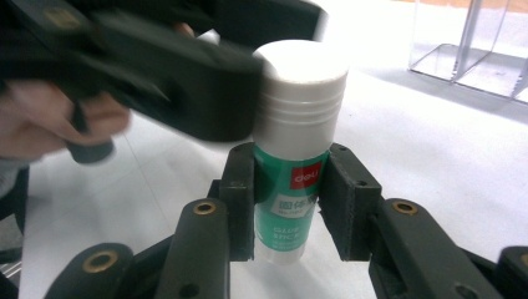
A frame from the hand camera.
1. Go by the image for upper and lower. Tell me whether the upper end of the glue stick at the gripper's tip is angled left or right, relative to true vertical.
right
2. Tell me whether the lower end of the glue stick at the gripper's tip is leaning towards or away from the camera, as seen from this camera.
away
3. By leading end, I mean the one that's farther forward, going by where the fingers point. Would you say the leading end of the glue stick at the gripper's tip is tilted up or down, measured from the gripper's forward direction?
down
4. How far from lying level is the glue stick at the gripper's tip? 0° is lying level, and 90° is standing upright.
70°
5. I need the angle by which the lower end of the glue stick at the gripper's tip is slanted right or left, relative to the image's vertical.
9° left
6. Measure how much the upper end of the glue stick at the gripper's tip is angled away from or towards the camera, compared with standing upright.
4° away
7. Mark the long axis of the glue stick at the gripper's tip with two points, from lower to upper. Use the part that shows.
x=275, y=263 and x=312, y=41
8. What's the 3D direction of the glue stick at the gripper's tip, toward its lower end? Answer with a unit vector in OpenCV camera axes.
(-0.06, 0.79, 0.61)
